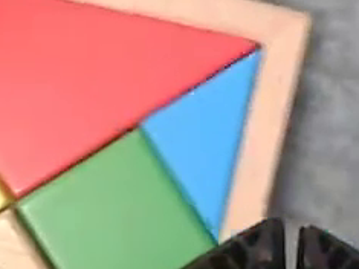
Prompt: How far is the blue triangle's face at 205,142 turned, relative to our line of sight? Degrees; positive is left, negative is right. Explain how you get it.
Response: Normal (right, down, forward): (-0.15, 0.07, -0.99)
Result: 7

